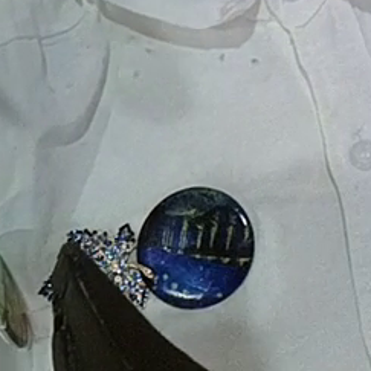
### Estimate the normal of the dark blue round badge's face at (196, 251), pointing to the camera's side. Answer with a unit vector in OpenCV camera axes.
(-0.19, -0.12, -0.97)

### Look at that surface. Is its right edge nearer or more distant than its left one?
Nearer.

